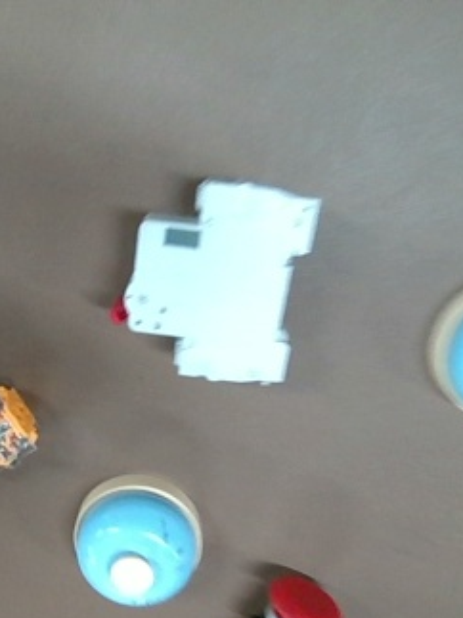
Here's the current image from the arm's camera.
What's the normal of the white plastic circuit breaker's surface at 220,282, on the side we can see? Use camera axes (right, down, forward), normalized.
(0.05, 0.21, -0.98)
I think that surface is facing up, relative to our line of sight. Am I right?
no
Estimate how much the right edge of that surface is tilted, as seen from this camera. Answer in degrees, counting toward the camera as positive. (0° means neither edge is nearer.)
-2
